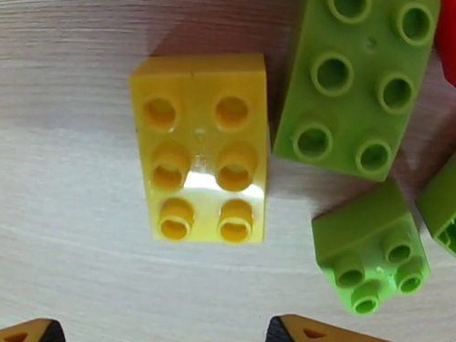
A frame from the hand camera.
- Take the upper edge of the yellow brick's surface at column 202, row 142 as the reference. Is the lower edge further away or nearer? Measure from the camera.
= further away
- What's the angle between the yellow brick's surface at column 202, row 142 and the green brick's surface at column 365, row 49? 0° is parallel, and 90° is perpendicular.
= 3 degrees
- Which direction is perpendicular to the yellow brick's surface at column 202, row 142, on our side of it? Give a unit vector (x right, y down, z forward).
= x=-0.05, y=0.50, z=-0.87
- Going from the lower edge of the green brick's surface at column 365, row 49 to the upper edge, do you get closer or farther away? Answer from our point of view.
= closer
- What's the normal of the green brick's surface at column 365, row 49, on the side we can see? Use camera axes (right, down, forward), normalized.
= x=-0.11, y=0.49, z=-0.86
